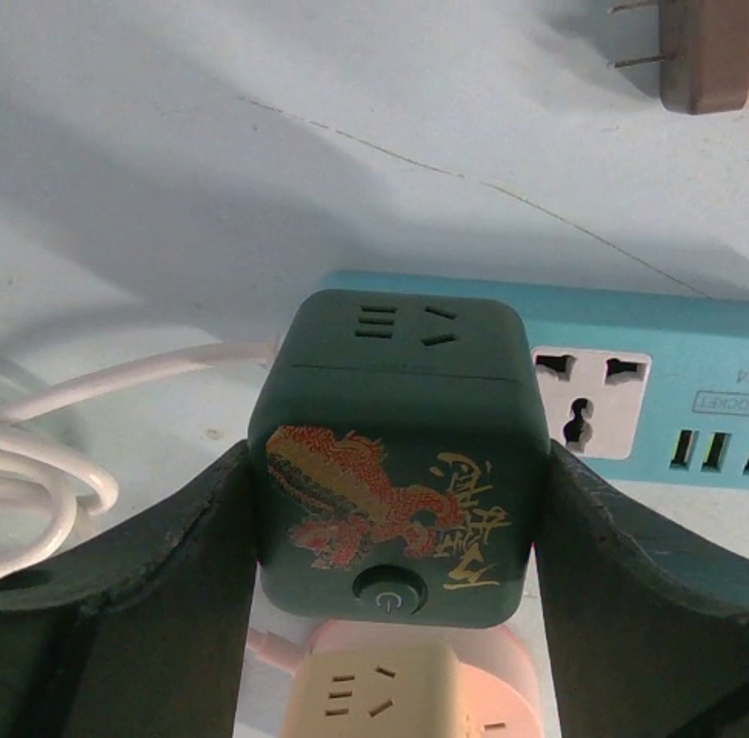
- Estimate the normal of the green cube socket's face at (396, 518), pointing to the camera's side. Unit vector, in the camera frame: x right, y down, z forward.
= x=-0.10, y=0.46, z=-0.88
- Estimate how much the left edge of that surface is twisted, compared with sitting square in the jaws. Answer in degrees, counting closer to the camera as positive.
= -3
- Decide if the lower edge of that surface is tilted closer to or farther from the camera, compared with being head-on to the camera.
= Farther
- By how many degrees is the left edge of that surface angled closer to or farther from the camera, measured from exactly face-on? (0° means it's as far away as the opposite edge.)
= 5° farther
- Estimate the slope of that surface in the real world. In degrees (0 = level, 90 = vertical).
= 3°
